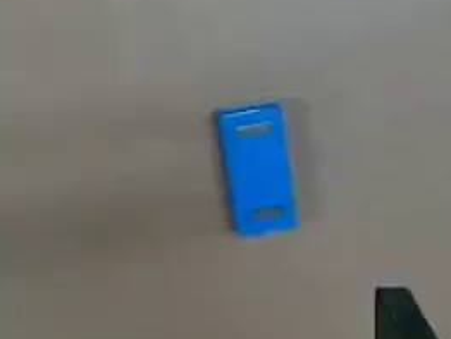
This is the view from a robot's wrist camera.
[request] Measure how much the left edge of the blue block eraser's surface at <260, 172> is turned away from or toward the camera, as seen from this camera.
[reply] 5 degrees toward the camera
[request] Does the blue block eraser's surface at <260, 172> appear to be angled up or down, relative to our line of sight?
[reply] down
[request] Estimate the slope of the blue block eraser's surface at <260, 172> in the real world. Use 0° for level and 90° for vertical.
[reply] 2 degrees
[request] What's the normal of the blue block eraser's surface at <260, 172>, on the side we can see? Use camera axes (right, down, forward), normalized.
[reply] [0.04, 0.19, -0.98]
